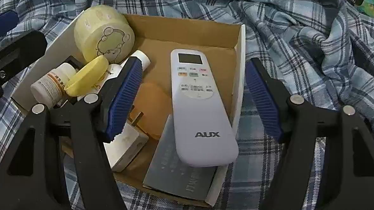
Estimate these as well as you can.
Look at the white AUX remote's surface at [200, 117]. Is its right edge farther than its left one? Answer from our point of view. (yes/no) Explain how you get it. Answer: Normal (right, down, forward): [0.10, -0.70, -0.71]
Result: yes
